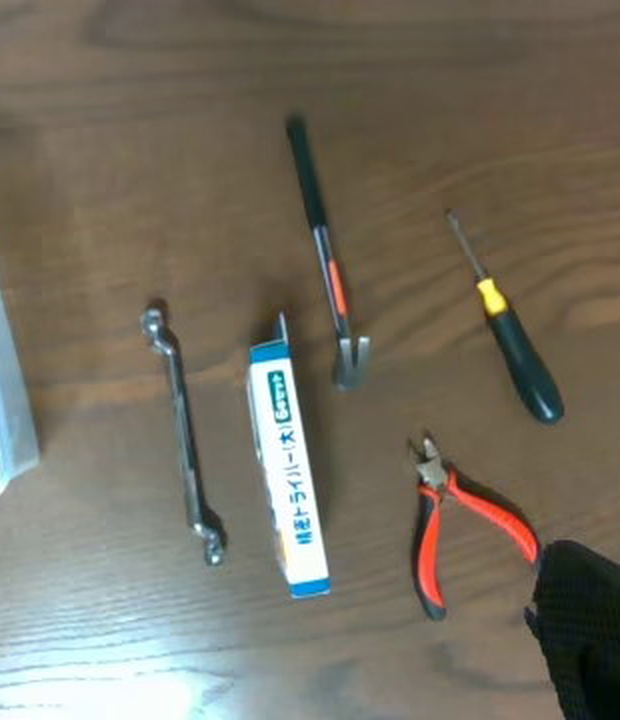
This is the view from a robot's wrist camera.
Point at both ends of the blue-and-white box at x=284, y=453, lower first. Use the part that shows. x=310, y=596 and x=259, y=318
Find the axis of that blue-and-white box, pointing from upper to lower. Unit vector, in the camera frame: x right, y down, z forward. (0.18, 0.98, -0.08)
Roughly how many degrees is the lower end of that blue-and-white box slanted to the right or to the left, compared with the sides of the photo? 10° to the right
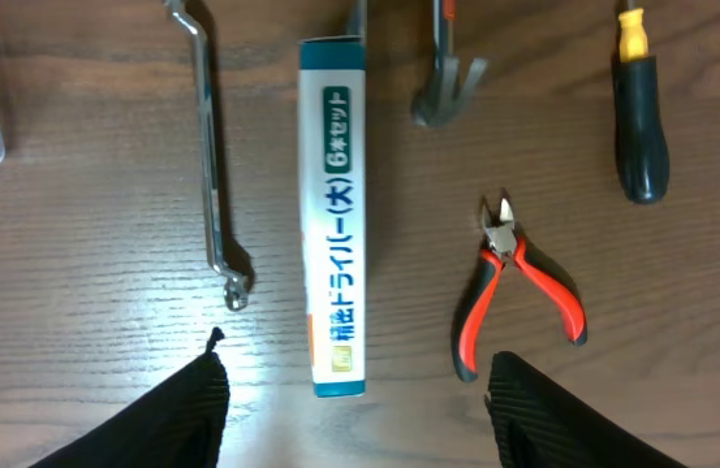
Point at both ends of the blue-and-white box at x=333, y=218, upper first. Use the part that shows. x=329, y=35 and x=337, y=395
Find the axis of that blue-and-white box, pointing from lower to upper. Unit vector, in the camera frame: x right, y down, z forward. (-0.01, -0.96, -0.27)
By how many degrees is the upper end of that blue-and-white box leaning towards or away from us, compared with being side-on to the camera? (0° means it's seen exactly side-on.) 16° towards us
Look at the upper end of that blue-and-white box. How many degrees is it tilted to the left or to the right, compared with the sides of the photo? 1° to the left
